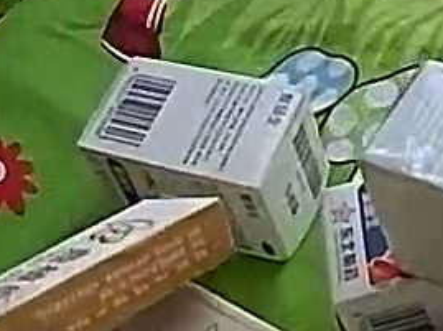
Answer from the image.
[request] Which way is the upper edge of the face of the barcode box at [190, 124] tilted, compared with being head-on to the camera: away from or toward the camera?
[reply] Away.
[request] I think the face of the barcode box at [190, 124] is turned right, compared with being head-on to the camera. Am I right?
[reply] No.
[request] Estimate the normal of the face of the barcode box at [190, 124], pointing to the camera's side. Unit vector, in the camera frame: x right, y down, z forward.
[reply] [-0.27, -0.59, -0.76]
